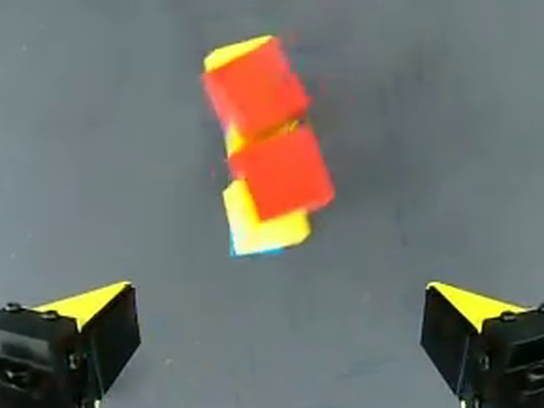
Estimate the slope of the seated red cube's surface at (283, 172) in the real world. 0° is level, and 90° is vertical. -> 0 degrees.
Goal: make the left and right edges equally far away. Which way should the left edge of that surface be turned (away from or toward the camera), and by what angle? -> Turn it away from the camera by 3 degrees.
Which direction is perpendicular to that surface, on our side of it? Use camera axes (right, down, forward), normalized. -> (0.02, 0.03, -1.00)
